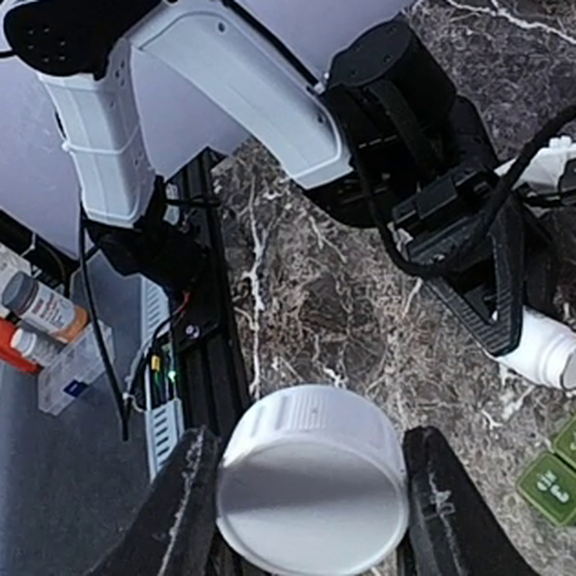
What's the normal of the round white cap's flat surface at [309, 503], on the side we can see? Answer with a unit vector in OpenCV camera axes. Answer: x=-0.16, y=0.39, z=-0.91
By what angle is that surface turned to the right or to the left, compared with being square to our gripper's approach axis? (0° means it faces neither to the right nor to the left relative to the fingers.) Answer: Left by 7°
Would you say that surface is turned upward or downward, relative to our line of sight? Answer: Down
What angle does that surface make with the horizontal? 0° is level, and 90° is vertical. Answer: 60°
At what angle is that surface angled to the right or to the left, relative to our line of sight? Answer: Left by 10°
